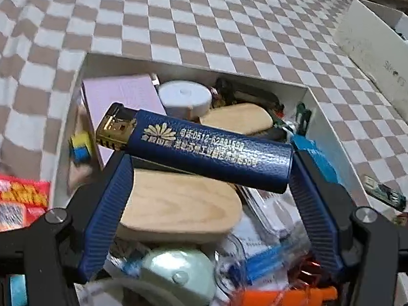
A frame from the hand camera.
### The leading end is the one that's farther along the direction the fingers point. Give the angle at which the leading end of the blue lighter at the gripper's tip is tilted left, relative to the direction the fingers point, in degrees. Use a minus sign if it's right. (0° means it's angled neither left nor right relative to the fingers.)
72

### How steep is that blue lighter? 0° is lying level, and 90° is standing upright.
18 degrees

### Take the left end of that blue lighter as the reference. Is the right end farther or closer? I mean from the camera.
closer

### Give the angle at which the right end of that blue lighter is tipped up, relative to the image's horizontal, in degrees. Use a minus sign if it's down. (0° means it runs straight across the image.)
-16

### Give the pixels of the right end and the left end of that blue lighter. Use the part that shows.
(290, 173) and (99, 120)

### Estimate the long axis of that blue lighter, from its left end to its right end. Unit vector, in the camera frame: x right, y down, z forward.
[0.94, 0.26, -0.21]

